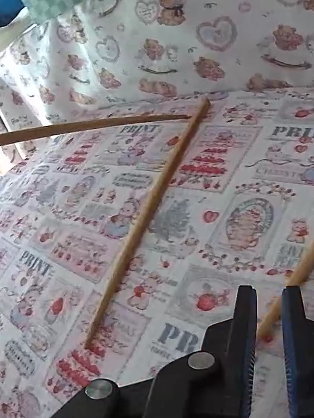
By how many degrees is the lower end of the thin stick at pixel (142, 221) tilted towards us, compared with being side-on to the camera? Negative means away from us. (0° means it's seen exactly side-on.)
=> 34
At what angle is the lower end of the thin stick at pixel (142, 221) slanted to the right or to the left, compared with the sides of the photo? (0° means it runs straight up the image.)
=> 26 degrees left
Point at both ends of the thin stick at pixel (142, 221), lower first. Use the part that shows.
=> (87, 348) and (209, 100)
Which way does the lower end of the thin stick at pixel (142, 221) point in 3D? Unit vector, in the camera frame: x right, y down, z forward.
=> (-0.38, 0.77, -0.52)
